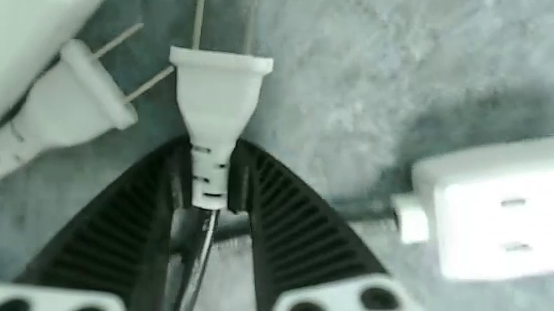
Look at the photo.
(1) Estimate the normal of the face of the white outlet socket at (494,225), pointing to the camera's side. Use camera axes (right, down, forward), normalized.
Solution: [0.08, 0.30, -0.95]
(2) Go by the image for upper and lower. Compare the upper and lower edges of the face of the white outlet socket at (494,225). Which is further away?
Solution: lower
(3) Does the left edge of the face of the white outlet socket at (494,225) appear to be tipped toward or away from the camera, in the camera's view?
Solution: toward
